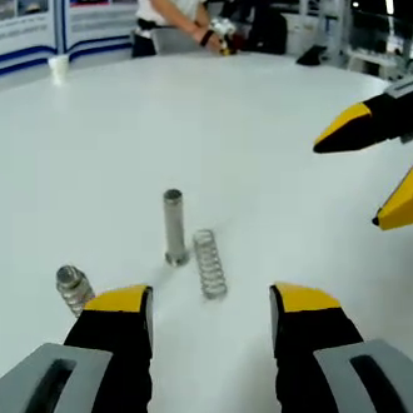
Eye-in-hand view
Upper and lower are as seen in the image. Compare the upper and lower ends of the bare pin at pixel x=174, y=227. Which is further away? the lower end
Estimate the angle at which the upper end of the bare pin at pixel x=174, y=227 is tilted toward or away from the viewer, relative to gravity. 1° toward the viewer
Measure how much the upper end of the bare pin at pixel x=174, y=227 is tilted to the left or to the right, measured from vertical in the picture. 4° to the left
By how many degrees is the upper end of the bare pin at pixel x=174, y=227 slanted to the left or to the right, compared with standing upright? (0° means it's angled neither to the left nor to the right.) 0°
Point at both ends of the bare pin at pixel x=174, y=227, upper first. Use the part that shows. x=172, y=189 and x=177, y=266
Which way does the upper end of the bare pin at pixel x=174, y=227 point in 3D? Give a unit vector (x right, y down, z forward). x=0.03, y=-0.77, z=-0.64
